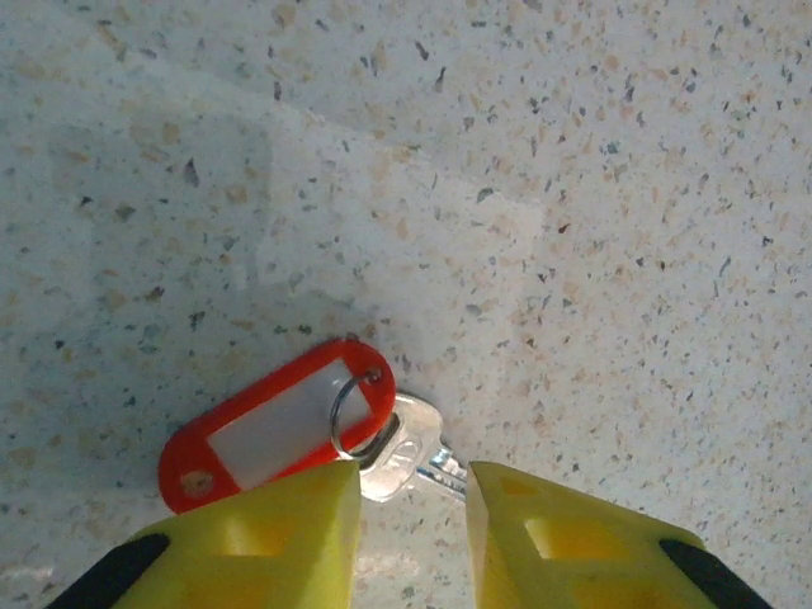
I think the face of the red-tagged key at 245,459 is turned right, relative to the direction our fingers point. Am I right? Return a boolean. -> True
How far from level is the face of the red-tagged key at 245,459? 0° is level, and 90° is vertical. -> 3°
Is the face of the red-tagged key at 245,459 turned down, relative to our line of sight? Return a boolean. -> True
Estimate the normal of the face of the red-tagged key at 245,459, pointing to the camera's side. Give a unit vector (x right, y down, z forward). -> (0.37, 0.18, -0.91)
